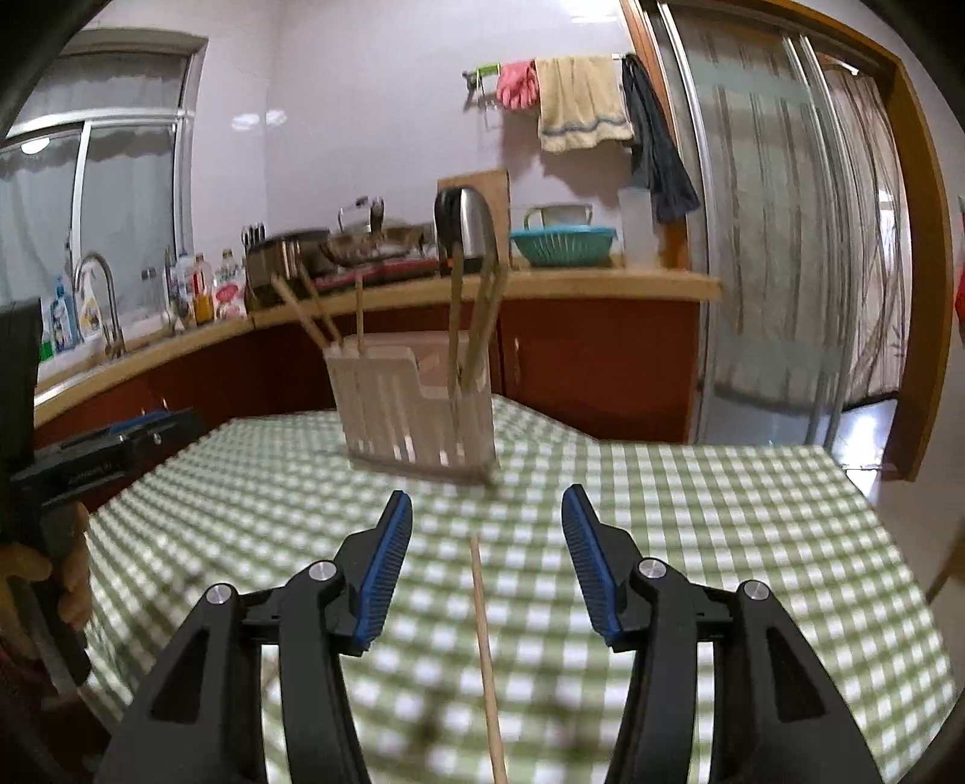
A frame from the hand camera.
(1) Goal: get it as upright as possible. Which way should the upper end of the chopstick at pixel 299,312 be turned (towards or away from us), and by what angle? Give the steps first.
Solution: Ends: upper 273,276; lower 326,347
Axis, lower to upper (right, down, forward): (-0.46, -0.72, -0.52)
Up: (-0.09, -0.94, -0.34)
Result: Turn it away from us by 2 degrees
